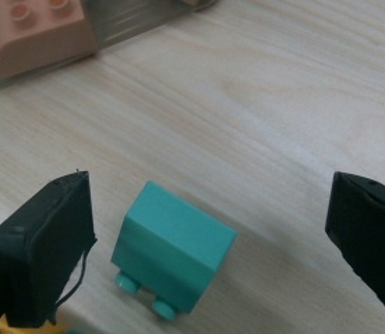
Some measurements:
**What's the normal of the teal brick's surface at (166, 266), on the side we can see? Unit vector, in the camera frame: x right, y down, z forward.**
x=-0.34, y=0.31, z=-0.89

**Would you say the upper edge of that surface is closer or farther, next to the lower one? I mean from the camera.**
closer

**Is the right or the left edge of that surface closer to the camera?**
the right edge

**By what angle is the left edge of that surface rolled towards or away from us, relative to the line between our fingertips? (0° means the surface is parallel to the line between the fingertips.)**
22° away from us

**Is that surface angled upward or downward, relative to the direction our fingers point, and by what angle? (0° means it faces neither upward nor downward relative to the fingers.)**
2° downward

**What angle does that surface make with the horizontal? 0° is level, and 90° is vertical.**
41°

